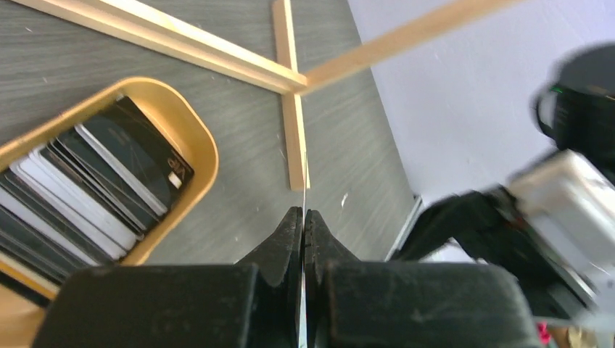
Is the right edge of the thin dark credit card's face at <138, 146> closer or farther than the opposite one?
farther
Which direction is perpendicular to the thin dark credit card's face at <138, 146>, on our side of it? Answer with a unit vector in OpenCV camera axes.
(0.84, -0.25, -0.49)
